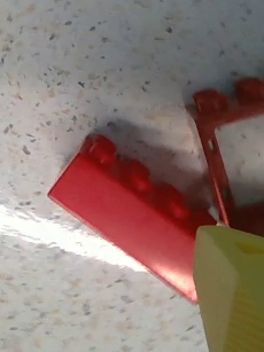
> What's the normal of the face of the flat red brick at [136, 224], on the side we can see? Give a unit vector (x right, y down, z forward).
(-0.01, 0.29, -0.96)
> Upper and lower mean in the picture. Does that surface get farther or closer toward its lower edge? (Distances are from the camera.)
farther
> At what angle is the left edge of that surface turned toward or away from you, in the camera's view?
0 degrees
